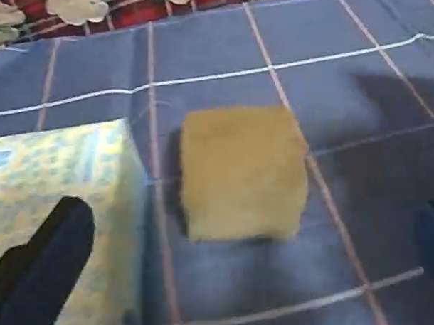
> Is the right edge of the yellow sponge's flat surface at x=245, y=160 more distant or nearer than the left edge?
Nearer.
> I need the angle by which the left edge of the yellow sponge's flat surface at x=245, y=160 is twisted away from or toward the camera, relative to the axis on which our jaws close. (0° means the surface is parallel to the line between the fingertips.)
7° away.
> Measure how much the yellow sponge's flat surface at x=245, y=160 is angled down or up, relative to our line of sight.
39° up.
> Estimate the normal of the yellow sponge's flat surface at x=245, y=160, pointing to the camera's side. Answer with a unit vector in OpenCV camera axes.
(-0.17, -0.62, -0.76)
